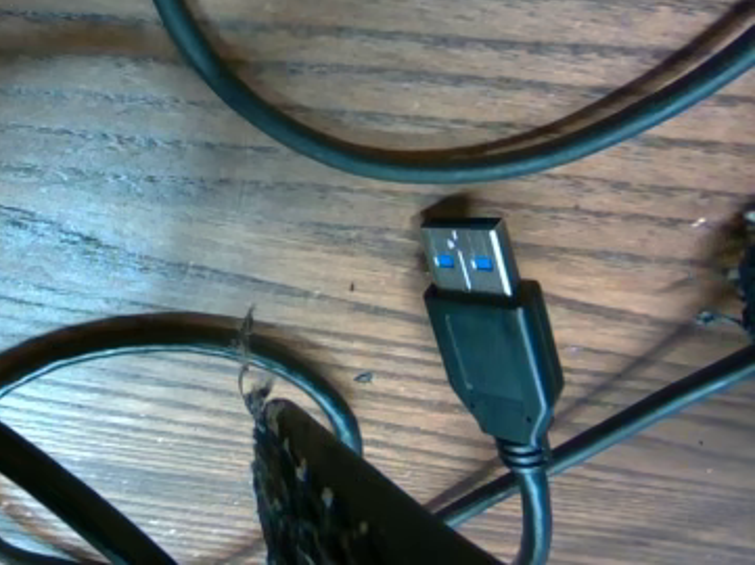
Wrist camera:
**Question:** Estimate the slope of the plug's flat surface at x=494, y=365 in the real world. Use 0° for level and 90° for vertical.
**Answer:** 31 degrees.

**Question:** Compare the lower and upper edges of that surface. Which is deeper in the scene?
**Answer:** Lower.

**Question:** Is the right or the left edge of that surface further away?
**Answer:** Left.

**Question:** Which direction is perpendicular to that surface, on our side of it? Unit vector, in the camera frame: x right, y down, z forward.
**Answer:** [-0.26, 0.64, -0.73]

